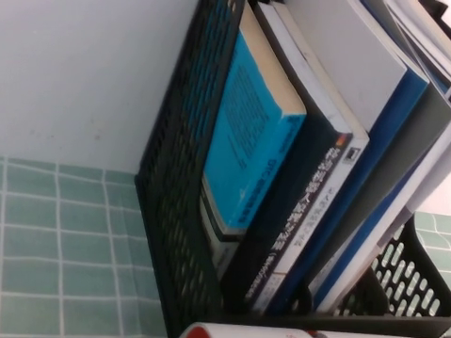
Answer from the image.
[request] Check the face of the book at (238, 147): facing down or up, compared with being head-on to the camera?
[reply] up
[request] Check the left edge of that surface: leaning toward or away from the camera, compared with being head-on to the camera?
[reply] away from the camera
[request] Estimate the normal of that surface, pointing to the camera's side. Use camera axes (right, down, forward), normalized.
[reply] x=-0.91, y=-0.09, z=-0.40
